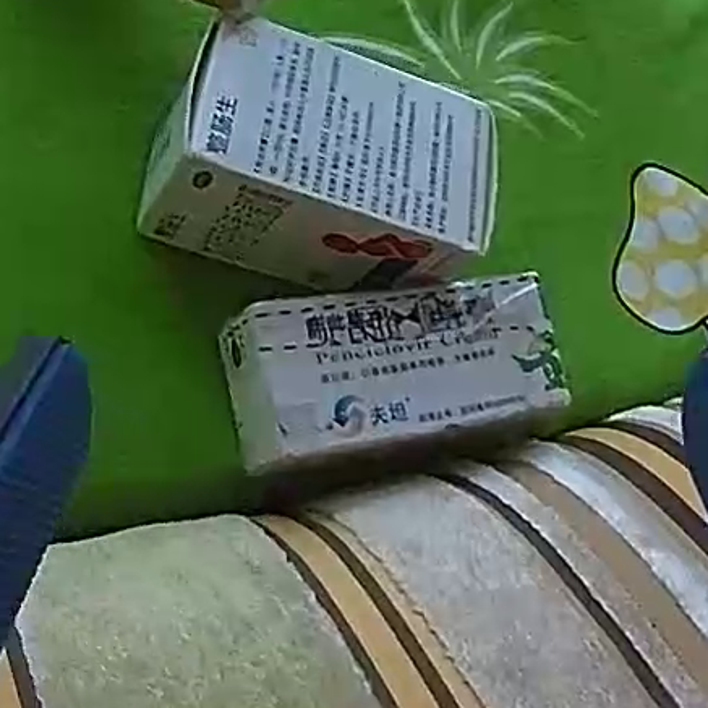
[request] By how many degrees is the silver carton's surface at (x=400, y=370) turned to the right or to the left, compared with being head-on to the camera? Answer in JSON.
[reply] {"direction": "right", "degrees": 28}
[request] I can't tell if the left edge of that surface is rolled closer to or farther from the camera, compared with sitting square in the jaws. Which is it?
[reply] Closer
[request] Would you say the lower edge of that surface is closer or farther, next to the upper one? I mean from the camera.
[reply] Closer
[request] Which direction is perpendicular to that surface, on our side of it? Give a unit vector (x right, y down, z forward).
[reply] x=0.42, y=-0.26, z=-0.87
